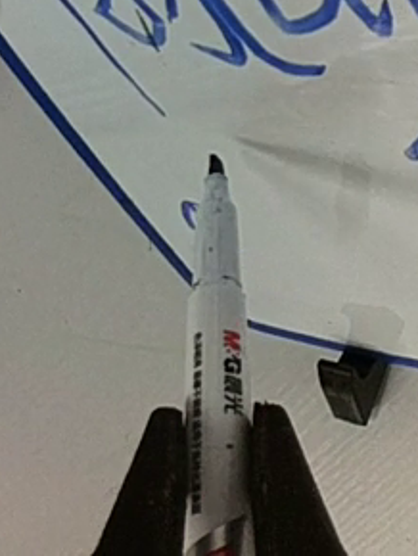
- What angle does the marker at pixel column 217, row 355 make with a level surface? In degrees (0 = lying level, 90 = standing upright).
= 17 degrees
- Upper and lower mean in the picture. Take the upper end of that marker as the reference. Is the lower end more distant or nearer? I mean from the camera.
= nearer
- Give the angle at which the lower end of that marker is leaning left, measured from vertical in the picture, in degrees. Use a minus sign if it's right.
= 0
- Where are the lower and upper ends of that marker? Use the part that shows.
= column 216, row 555 and column 217, row 156
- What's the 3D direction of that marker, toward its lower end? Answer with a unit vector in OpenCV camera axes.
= (-0.01, 0.78, -0.62)
